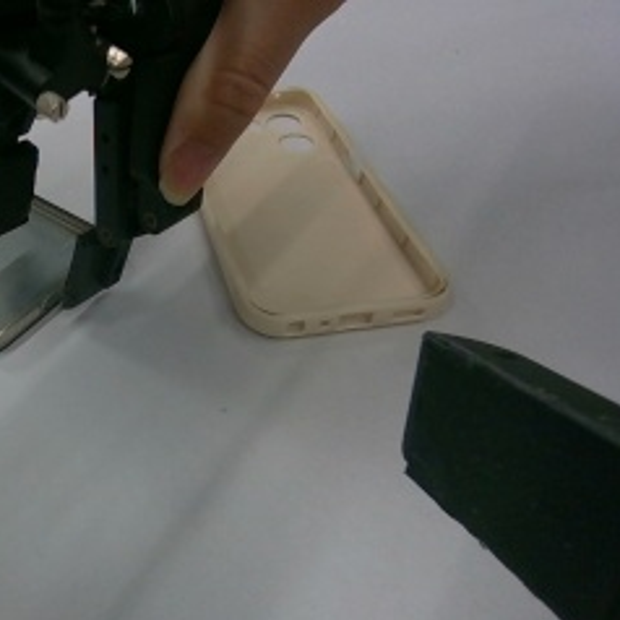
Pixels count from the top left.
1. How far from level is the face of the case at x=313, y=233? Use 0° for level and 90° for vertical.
1 deg.
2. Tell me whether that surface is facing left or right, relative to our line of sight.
Right.
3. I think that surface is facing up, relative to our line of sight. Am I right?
Yes.
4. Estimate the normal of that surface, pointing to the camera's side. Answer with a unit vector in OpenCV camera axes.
(0.19, -0.67, -0.72)
